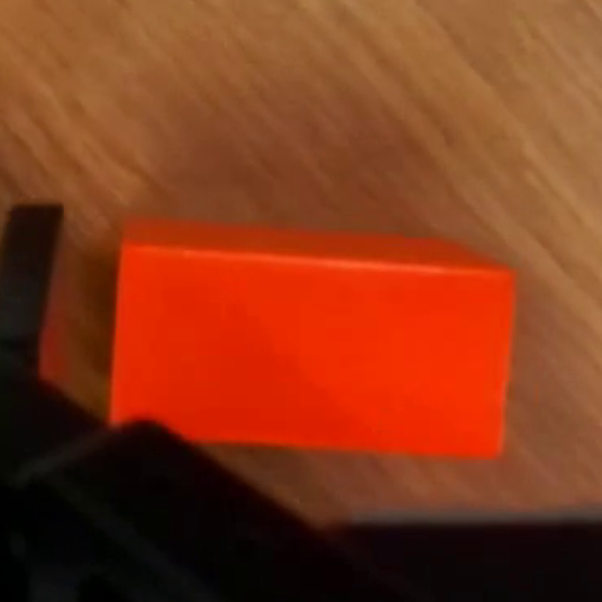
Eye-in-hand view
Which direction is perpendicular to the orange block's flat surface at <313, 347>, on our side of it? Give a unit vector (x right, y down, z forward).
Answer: x=0.12, y=0.17, z=-0.98
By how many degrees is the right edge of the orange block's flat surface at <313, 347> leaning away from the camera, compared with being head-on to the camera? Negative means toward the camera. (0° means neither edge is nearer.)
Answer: 8
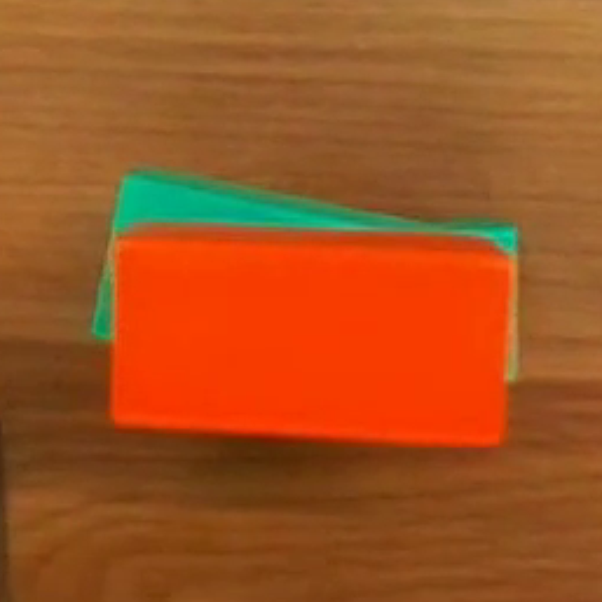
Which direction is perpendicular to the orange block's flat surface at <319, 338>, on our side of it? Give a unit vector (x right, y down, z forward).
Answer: x=-0.10, y=0.19, z=-0.98
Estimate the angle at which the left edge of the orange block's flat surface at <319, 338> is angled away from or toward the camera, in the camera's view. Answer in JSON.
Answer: {"direction": "away", "degrees": 6}
